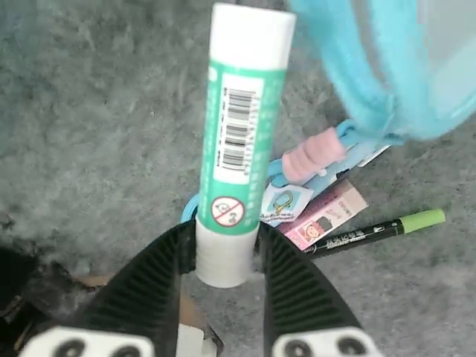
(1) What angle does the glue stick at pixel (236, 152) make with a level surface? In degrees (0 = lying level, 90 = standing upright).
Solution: 7 degrees
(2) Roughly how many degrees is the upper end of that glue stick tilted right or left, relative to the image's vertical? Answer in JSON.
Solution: {"direction": "right", "degrees": 7}
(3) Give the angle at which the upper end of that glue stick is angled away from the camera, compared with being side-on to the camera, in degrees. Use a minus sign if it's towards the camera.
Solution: -31
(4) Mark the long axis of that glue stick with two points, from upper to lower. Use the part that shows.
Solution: (255, 7) and (218, 287)
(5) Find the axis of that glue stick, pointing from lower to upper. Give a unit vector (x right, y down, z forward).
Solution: [0.12, -0.85, -0.51]
